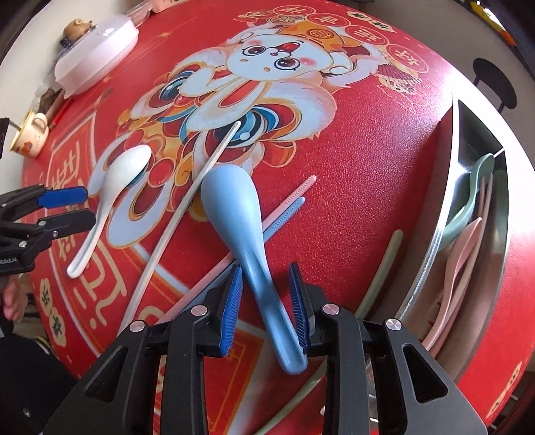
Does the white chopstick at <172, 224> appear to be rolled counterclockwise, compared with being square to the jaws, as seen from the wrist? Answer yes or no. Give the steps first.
Ends: upper <240, 122>; lower <122, 335>
Axis, lower to upper (right, down, forward): (0.48, -0.86, 0.18)
Fingers: (-0.02, -0.23, 0.97)
Result: No

